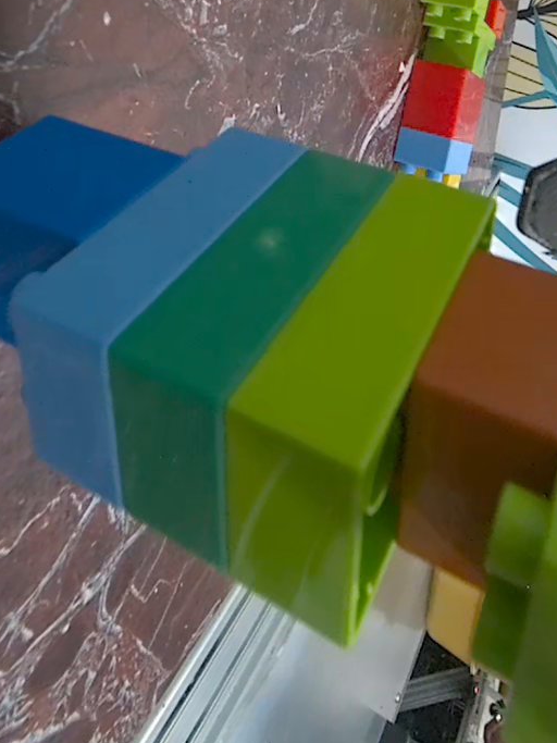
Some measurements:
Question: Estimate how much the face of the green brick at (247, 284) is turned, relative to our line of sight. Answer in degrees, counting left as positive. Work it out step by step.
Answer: Normal (right, down, forward): (-0.02, -0.68, -0.73)
Result: 4

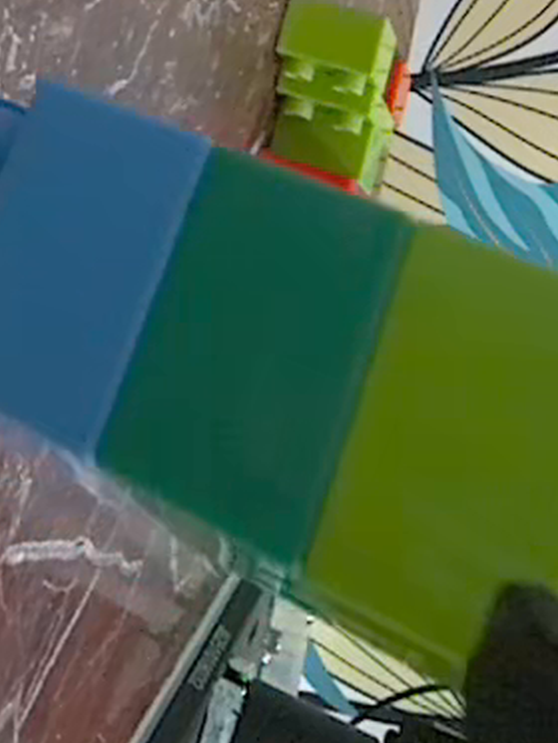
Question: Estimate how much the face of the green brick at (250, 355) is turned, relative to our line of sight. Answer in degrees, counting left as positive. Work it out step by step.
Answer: Normal (right, down, forward): (-0.10, -0.11, -0.99)
Result: 7

